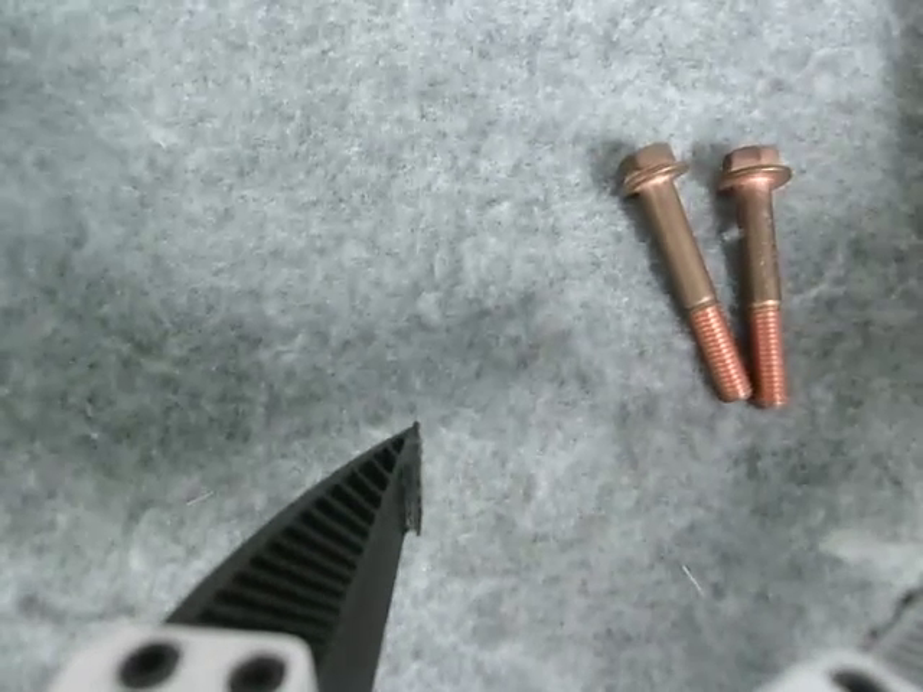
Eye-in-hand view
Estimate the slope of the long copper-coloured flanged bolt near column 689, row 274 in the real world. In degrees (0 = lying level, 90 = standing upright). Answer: 5°
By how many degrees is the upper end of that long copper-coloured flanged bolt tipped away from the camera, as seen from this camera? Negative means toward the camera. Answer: 3
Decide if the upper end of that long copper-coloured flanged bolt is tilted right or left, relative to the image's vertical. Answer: left
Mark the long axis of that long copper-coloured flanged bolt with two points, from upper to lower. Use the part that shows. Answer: column 640, row 149 and column 738, row 400
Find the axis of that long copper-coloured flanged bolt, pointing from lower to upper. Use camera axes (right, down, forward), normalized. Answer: (-0.33, -0.94, 0.08)
